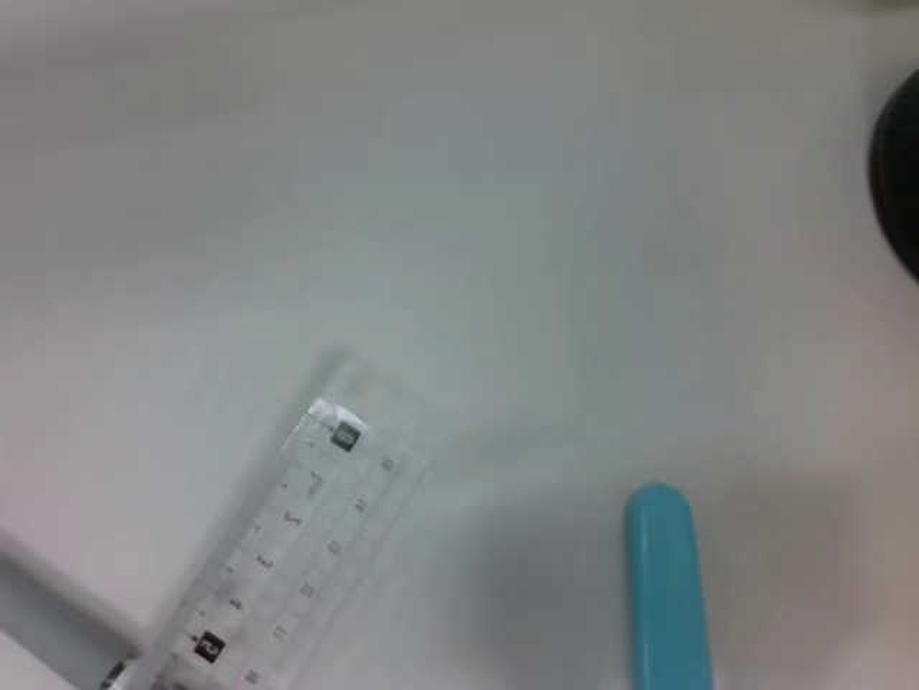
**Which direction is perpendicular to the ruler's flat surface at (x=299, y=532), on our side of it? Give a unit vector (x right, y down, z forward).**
[0.03, -0.28, -0.96]

